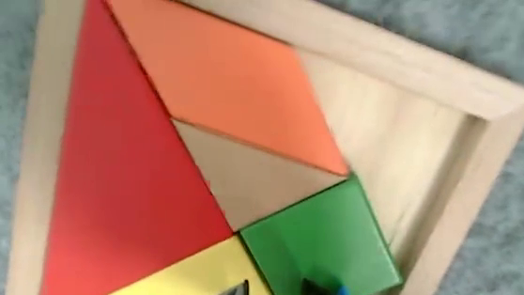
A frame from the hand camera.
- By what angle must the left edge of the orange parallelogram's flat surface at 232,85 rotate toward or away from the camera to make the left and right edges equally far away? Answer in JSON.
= {"turn": "toward", "degrees": 5}
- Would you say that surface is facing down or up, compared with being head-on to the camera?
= down
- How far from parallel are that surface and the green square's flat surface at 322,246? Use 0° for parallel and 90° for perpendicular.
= 2 degrees
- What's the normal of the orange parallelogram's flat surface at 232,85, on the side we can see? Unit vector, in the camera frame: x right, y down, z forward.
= [-0.02, 0.29, -0.96]
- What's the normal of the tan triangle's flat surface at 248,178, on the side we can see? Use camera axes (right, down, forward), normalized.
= [-0.03, 0.28, -0.96]
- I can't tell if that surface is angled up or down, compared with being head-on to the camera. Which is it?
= down
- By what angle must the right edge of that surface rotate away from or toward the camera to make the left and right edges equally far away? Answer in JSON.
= {"turn": "away", "degrees": 4}
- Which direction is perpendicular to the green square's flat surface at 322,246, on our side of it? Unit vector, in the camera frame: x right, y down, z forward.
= [-0.05, 0.27, -0.96]
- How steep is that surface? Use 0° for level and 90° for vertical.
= 4 degrees
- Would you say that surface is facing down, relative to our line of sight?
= yes
